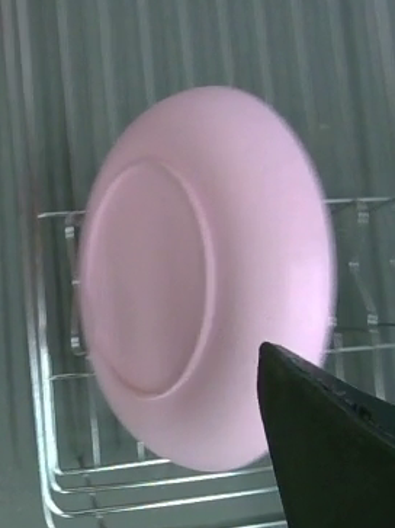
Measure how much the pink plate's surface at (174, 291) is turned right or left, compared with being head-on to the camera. Left by 52 deg.
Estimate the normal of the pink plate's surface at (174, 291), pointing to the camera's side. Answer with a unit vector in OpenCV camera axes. (-0.76, -0.01, -0.64)
